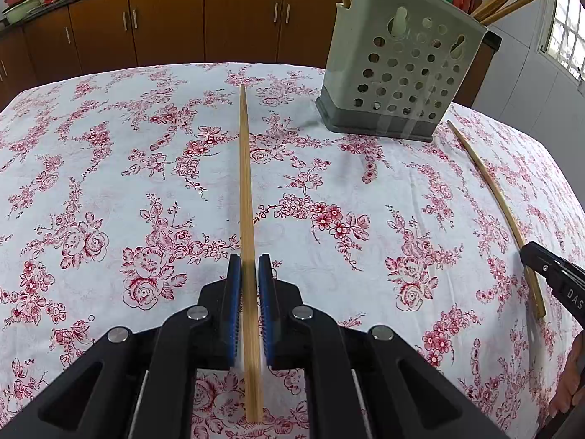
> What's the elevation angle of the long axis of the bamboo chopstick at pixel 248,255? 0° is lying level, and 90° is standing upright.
1°
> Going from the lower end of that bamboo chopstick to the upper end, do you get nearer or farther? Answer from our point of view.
farther
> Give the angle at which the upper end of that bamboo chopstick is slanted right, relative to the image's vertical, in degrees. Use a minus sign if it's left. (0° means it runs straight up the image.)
-2
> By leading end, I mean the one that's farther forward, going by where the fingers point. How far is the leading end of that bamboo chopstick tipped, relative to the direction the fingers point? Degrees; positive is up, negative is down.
37
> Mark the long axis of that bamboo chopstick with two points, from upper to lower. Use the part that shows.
243,84 and 254,423
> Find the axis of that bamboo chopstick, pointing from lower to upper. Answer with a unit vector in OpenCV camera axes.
[-0.13, -0.84, 0.53]
